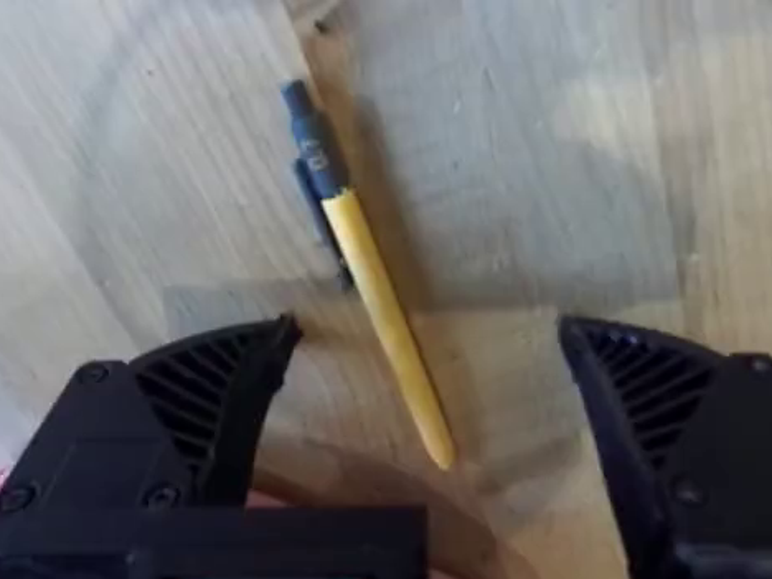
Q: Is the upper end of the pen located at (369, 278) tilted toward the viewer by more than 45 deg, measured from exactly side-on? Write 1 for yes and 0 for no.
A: 0
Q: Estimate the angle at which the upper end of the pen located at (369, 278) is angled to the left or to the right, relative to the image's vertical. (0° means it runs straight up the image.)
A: 23 deg left.
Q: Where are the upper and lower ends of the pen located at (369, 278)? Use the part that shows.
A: (286, 83) and (450, 466)
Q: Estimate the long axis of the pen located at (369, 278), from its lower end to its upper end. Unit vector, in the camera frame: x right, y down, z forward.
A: [-0.35, -0.84, -0.41]
